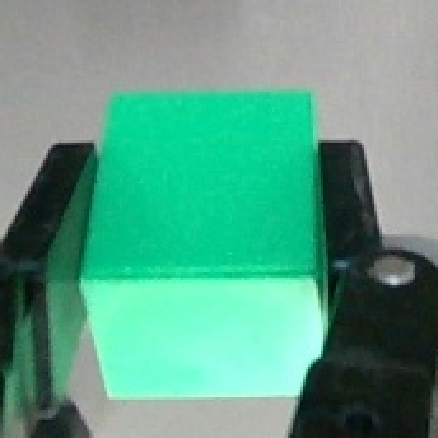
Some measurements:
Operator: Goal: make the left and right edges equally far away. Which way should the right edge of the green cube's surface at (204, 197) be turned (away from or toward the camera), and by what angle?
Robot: Turn it away from the camera by 6 degrees
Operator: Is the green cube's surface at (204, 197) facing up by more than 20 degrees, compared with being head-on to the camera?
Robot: Yes
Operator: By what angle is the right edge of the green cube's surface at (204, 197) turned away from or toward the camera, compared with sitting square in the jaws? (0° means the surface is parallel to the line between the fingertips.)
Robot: Toward by 1 degree
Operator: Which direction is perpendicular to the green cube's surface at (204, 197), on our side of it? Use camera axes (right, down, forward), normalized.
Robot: [-0.07, -0.67, -0.74]
